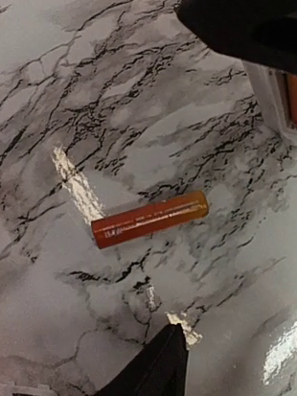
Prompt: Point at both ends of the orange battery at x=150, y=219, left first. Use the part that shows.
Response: x=94, y=236 and x=207, y=201

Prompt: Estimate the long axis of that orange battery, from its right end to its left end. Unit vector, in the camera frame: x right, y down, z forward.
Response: (-0.95, 0.28, -0.10)

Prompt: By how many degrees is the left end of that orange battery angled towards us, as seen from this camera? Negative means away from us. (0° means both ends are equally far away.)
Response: 5

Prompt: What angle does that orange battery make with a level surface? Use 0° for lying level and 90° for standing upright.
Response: 3°

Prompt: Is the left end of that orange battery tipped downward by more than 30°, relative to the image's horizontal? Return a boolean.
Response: False

